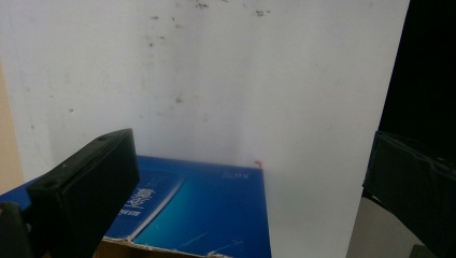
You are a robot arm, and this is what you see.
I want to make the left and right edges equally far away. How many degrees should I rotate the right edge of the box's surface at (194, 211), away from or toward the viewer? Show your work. Normal (right, down, forward): x=0.08, y=-0.96, z=-0.27
Result: turn it 1 degree toward the viewer
